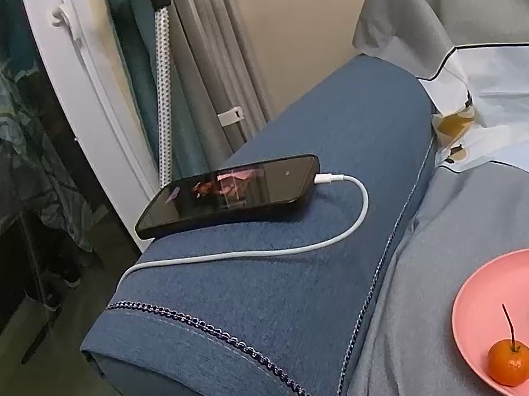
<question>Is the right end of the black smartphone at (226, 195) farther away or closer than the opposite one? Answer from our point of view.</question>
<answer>closer</answer>
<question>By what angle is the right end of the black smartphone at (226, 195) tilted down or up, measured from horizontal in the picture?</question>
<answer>up by 15 degrees</answer>
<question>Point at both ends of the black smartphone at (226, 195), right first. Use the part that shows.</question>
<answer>(321, 174) and (134, 224)</answer>
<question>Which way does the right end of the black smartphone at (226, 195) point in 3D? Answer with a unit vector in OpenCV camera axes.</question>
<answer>x=0.94, y=-0.19, z=-0.28</answer>
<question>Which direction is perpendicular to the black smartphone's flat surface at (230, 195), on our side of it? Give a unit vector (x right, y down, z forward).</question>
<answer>x=-0.30, y=-0.81, z=-0.50</answer>
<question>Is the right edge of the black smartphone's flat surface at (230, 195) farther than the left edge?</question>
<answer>no</answer>
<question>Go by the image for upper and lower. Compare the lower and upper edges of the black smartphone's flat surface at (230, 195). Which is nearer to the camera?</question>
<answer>the lower edge</answer>
